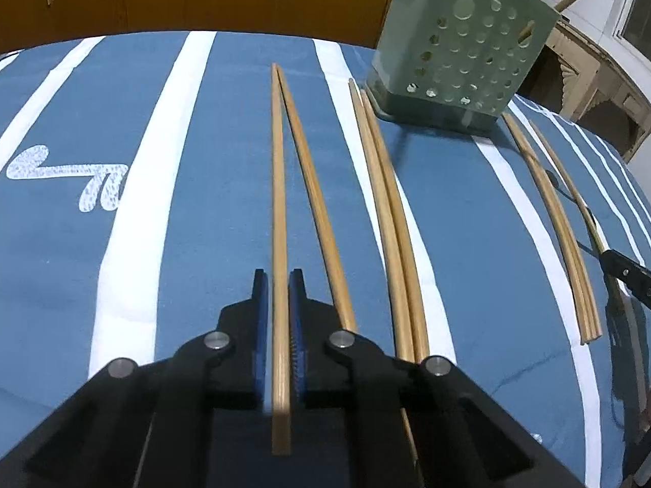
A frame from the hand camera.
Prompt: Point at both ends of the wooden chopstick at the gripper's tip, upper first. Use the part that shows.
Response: (276, 63) and (283, 455)

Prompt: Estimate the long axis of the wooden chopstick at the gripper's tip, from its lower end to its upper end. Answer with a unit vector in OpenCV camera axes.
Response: [-0.10, -0.85, 0.52]

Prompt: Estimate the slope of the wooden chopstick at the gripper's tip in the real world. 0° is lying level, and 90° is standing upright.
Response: 1 deg

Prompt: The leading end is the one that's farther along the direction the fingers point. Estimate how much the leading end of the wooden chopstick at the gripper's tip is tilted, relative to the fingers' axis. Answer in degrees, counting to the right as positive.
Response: -1

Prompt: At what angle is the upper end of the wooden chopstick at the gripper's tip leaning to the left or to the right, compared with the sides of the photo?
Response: left by 1 deg

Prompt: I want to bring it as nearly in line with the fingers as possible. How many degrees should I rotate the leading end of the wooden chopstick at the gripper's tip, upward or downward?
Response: turn it down by 35 deg

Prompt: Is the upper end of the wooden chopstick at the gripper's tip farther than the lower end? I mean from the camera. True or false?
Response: true

